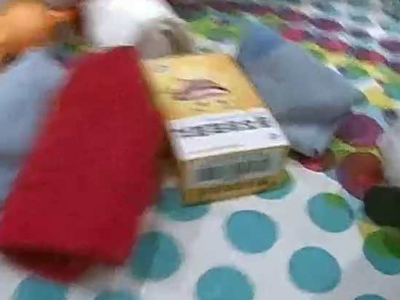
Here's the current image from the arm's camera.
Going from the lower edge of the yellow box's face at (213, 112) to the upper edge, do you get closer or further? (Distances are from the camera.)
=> further
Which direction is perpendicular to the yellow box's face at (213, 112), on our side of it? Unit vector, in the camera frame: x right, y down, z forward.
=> x=0.05, y=-0.74, z=-0.67
